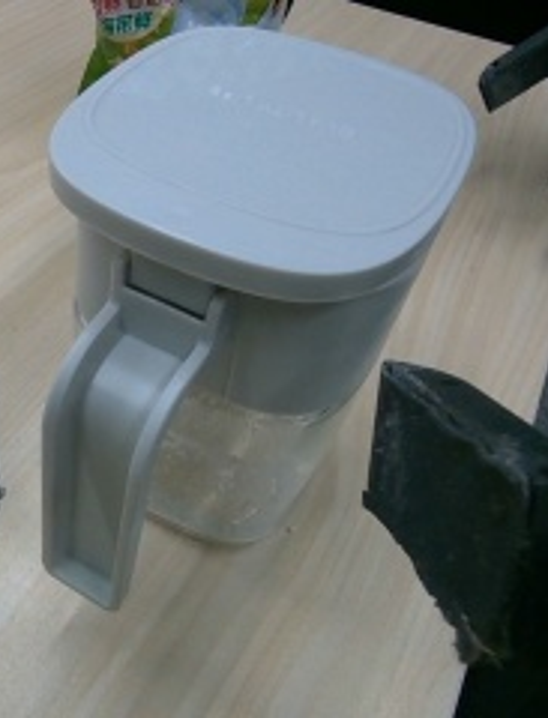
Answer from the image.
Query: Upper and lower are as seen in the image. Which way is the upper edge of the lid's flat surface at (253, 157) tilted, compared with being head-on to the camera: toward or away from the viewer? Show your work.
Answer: Normal (right, down, forward): (0.22, -0.64, -0.74)
Result: Away.
